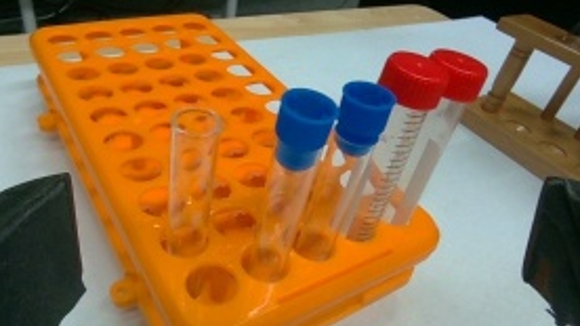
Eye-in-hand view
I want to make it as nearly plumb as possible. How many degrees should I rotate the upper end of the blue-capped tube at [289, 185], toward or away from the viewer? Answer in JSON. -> {"turn": "away", "degrees": 4}
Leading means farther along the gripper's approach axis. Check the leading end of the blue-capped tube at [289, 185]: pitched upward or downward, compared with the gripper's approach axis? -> down
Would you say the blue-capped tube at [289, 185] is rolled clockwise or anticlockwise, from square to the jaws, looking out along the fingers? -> clockwise
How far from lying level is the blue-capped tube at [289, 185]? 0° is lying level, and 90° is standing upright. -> 86°
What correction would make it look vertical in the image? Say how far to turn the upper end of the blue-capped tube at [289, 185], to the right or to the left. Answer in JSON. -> {"turn": "left", "degrees": 16}
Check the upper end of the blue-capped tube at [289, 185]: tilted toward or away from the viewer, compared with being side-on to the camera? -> toward
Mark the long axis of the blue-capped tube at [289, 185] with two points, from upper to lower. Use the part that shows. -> [316, 90] and [262, 280]
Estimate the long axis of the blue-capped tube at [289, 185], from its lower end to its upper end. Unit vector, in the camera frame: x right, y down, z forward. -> [0.20, -0.72, -0.66]
